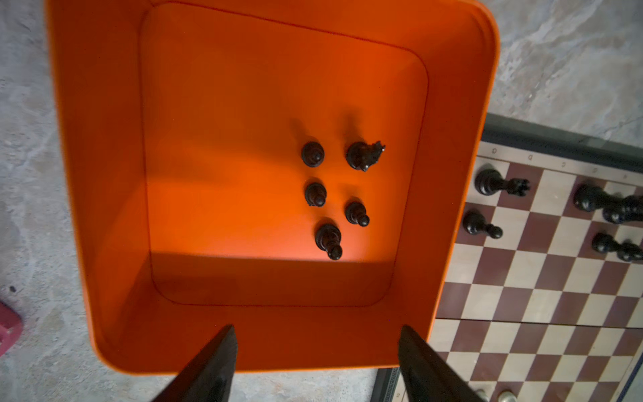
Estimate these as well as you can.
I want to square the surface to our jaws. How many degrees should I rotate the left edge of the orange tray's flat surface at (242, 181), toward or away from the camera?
turn it 7° away from the camera

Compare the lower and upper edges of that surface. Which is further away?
the lower edge

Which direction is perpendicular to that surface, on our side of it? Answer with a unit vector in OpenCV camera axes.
[0.15, 0.22, -0.96]

